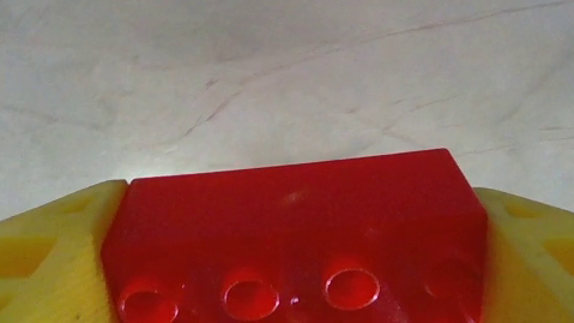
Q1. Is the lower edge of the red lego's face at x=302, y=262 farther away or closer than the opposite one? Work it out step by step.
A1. Normal (right, down, forward): x=0.01, y=0.34, z=-0.94
Result: farther away

